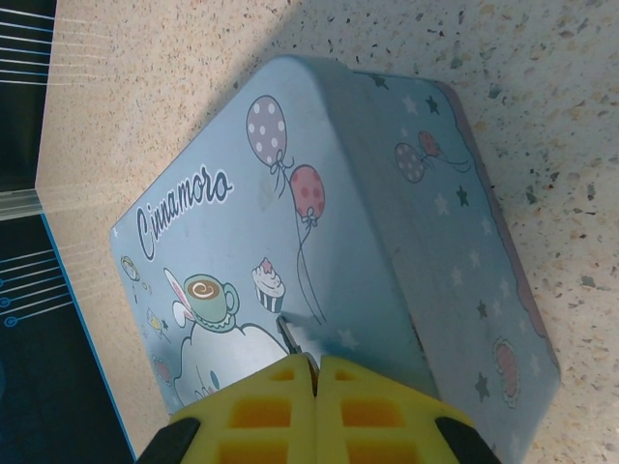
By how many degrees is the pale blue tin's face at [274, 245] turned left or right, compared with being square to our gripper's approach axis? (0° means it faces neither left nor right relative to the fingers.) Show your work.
Normal (right, down, forward): x=-0.70, y=0.21, z=-0.69
Fingers: x=0.01, y=-0.43, z=0.90
Result: left by 44°

